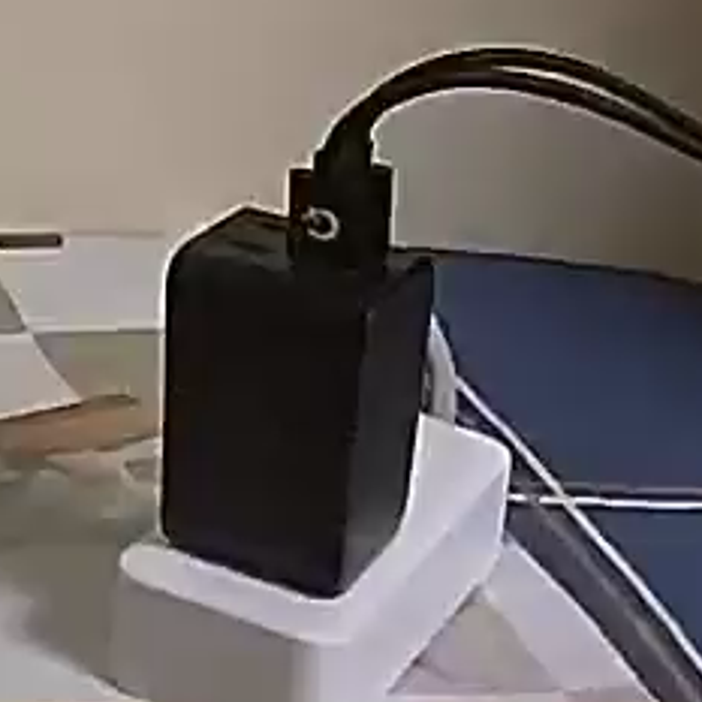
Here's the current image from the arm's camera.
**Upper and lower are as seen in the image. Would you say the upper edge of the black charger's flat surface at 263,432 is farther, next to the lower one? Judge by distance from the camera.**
no

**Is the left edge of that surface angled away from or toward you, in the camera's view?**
away

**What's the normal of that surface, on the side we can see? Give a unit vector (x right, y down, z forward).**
[-0.31, 0.34, -0.89]

